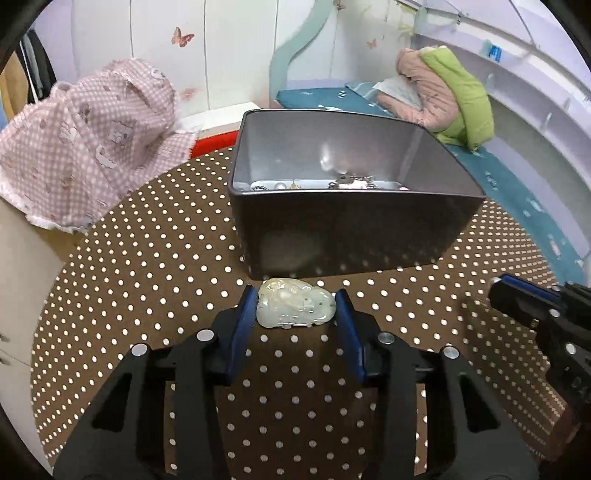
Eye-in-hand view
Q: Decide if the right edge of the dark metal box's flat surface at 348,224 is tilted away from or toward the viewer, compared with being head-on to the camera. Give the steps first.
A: Normal (right, down, forward): [0.10, 0.79, -0.61]
Result: away
